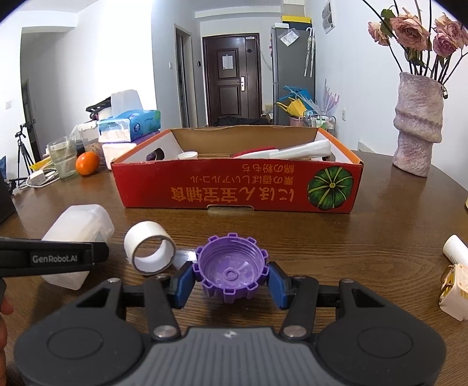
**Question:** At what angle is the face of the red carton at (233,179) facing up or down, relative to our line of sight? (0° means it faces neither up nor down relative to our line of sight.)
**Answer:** 28 degrees down

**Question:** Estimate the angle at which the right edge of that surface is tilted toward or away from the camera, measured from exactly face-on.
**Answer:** 7 degrees toward

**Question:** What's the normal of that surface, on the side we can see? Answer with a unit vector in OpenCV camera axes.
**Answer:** (-0.11, 0.52, -0.85)

